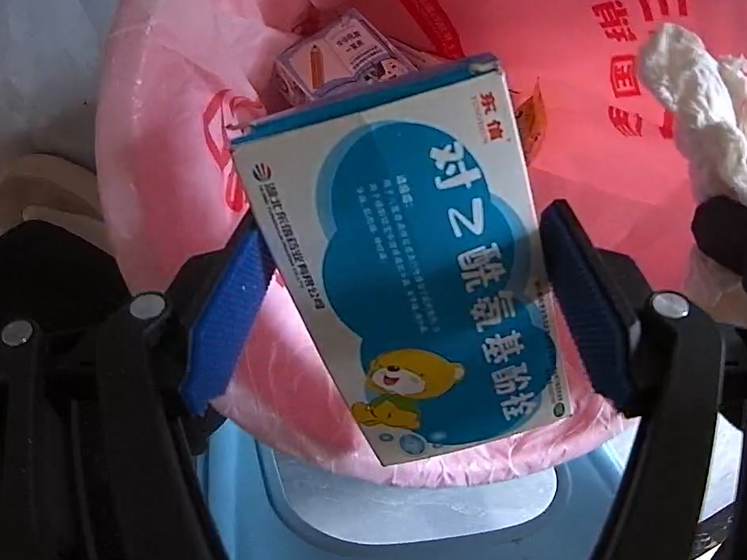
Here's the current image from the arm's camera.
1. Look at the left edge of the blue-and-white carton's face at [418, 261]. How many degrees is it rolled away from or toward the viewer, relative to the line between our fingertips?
Toward the viewer by 2 degrees.
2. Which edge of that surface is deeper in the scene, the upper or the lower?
The lower edge.
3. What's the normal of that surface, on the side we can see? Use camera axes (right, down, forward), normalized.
[-0.03, 0.51, -0.86]
